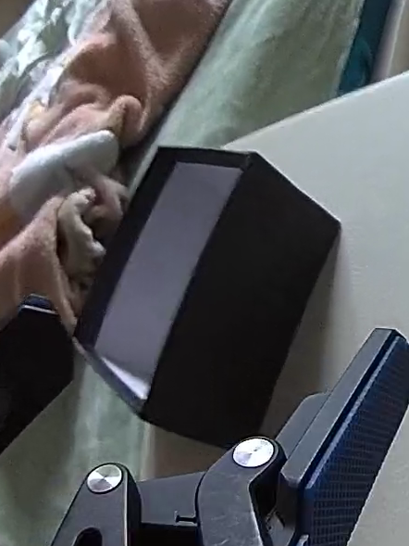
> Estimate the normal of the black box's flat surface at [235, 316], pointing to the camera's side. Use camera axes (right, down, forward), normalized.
x=0.48, y=0.20, z=-0.85
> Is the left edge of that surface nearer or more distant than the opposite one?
Nearer.
